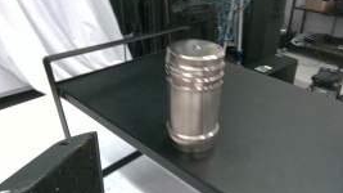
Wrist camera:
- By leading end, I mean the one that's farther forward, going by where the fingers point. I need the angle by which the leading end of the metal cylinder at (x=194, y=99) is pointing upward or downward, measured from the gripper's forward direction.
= down by 75°
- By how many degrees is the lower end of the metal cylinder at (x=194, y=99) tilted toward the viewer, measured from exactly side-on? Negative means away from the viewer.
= -28
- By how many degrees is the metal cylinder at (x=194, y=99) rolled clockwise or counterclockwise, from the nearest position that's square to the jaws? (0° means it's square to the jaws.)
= CW by 3°
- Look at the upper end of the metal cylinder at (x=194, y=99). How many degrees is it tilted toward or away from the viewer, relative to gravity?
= away by 1°
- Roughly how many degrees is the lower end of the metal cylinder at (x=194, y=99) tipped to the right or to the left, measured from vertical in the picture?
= left by 2°
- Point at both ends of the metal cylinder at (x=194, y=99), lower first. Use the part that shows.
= (x=192, y=157) and (x=196, y=39)
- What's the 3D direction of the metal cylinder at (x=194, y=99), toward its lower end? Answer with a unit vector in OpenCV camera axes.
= x=0.00, y=0.90, z=0.44
